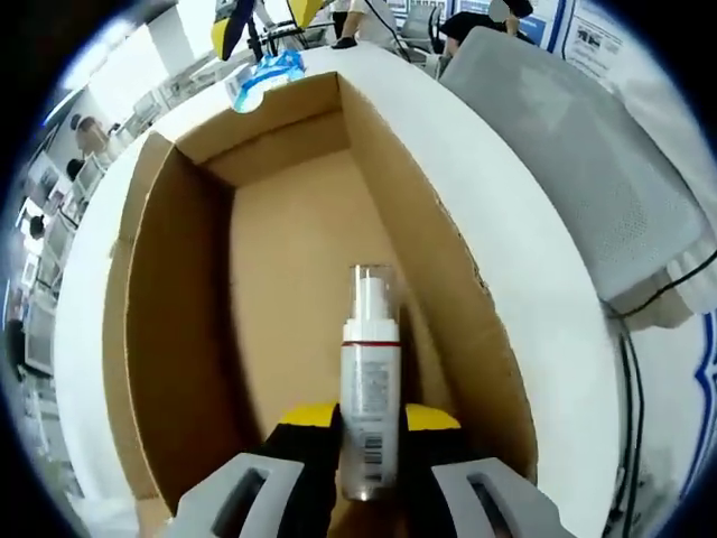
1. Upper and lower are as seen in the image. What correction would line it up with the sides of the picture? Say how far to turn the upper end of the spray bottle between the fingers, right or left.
turn it 1 degree left
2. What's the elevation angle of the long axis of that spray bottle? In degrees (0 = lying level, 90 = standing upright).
4 degrees
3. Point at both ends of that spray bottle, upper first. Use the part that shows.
column 372, row 265 and column 368, row 500
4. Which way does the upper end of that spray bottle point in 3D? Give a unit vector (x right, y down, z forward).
(0.04, -0.88, 0.48)
